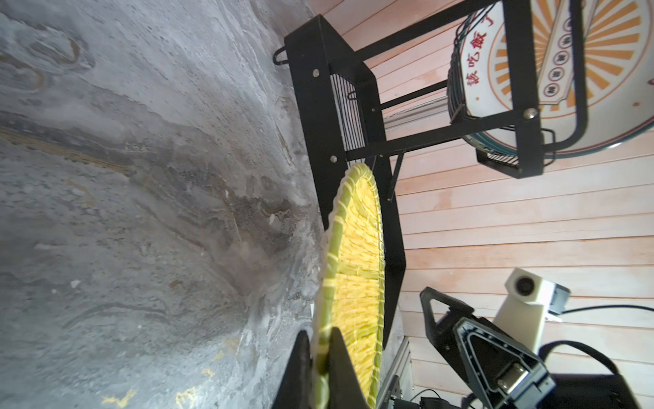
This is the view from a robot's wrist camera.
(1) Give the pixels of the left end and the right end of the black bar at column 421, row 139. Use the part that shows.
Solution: column 346, row 158 and column 523, row 114
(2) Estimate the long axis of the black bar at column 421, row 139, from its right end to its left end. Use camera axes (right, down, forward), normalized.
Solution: (-0.88, 0.12, 0.46)
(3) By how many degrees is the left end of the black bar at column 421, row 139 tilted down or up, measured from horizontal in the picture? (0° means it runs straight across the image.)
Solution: 14° down.
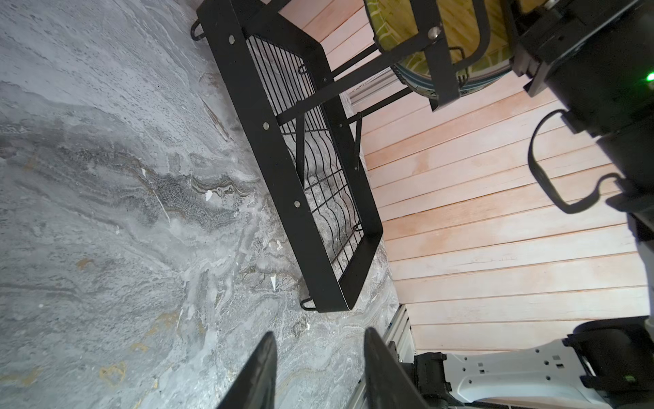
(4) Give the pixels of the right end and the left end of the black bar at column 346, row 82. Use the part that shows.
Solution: column 432, row 34 and column 277, row 121
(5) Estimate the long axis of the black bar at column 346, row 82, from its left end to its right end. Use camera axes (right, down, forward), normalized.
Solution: (0.86, -0.23, -0.46)
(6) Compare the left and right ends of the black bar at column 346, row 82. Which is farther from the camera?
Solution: The left end.
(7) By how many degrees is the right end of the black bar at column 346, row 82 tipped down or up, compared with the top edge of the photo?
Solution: 29° up.
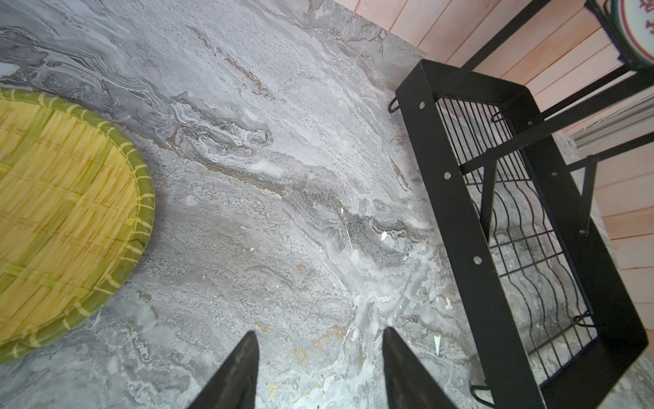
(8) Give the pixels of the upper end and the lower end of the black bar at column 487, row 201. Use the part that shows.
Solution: column 490, row 161 and column 484, row 240
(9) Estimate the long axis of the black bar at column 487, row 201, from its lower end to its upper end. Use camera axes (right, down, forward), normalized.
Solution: (0.01, -1.00, -0.08)
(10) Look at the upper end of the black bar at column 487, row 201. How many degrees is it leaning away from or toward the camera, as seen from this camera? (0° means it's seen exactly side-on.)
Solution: 3° toward the camera.
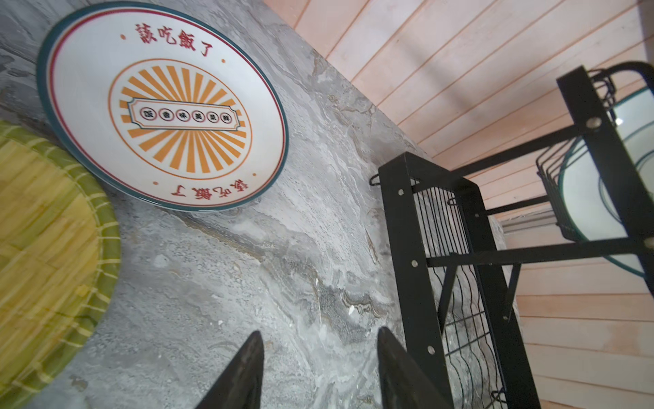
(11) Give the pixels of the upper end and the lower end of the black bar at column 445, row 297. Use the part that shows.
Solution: column 452, row 264 and column 438, row 332
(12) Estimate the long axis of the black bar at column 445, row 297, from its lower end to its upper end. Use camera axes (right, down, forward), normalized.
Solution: (0.19, -0.98, 0.00)
